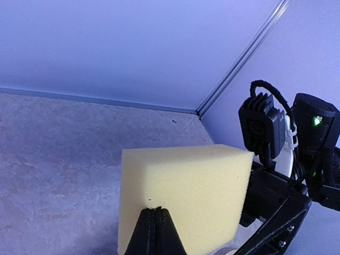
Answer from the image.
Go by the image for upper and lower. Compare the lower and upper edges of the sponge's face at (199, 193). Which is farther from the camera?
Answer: Lower.
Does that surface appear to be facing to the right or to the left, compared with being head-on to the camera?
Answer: Right.
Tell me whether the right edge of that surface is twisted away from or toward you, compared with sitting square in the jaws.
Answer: Away.
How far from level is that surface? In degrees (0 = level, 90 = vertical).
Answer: 48°.
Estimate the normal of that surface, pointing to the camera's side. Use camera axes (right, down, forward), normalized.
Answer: x=0.57, y=0.11, z=-0.82
